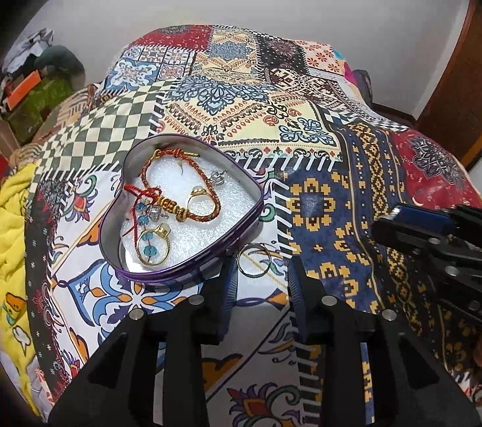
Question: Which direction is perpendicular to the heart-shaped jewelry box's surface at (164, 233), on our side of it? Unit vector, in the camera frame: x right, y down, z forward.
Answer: (0.01, -0.50, -0.87)

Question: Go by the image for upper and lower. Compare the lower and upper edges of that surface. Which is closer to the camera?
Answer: The lower edge.

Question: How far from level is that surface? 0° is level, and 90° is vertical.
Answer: 3 degrees.

